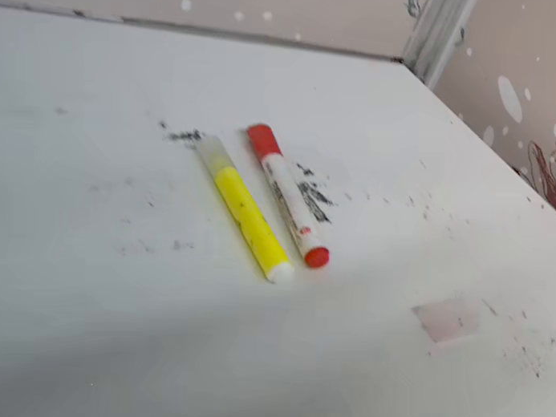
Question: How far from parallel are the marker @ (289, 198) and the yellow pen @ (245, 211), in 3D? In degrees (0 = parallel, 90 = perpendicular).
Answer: 6°

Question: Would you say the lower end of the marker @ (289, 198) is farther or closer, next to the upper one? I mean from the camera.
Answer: closer

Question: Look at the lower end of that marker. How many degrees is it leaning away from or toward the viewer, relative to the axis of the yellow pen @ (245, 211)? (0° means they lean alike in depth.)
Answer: 3° toward

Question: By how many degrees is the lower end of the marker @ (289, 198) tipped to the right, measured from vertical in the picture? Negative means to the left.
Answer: 24

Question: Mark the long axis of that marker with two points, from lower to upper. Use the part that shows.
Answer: (321, 267) and (256, 124)

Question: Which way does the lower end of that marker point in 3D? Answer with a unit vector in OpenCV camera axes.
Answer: x=0.24, y=0.64, z=-0.73

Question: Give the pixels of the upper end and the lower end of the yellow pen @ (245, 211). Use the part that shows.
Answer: (203, 137) and (284, 280)

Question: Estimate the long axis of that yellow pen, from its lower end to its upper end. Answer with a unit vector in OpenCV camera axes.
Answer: x=-0.34, y=-0.63, z=0.69

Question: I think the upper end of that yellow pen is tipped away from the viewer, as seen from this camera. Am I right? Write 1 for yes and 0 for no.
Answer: 1

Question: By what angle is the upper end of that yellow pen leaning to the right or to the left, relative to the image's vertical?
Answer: 30° left

